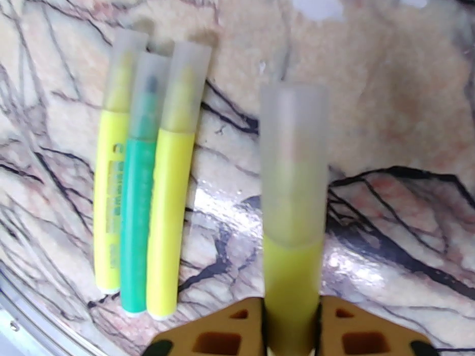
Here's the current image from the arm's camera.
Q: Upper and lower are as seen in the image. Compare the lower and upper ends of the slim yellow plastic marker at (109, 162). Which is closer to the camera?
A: The upper end
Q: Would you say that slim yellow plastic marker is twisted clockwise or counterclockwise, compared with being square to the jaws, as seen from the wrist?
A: Clockwise
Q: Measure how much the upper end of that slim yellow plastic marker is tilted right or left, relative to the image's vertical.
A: 5 degrees right
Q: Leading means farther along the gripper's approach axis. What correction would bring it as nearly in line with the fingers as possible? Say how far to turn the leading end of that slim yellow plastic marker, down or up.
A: Turn it 68 degrees down
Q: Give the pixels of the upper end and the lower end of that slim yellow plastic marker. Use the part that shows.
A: (131, 30) and (108, 293)
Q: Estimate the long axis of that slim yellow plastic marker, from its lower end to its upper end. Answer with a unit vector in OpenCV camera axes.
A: (0.19, -0.94, -0.29)
